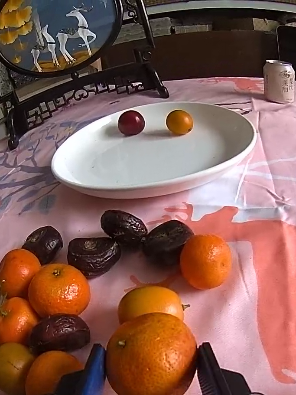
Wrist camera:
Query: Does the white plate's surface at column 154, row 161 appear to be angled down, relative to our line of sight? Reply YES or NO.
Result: NO
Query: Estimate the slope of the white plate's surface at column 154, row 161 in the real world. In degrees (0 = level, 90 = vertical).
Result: 1 degree
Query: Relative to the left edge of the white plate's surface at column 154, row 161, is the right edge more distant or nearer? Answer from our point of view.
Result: nearer
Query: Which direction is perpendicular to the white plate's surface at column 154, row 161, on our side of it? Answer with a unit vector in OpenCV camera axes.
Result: (-0.19, -0.79, -0.59)
